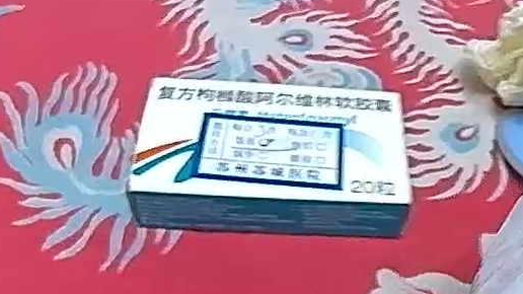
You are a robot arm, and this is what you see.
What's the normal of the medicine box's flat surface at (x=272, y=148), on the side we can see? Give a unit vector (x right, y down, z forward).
x=0.02, y=-0.65, z=-0.76
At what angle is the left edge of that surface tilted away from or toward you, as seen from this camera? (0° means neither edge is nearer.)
2 degrees toward
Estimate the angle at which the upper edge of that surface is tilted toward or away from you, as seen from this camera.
41 degrees away
